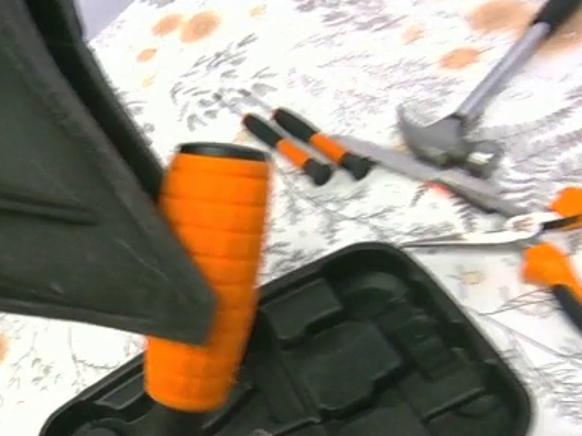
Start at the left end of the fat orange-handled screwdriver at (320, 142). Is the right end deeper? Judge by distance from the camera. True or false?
False
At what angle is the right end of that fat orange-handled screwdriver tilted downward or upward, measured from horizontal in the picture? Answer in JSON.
{"direction": "down", "degrees": 33}
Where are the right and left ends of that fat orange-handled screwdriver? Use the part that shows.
(368, 173) and (273, 111)
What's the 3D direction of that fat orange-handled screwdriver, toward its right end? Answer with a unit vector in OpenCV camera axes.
x=0.63, y=0.52, z=-0.57
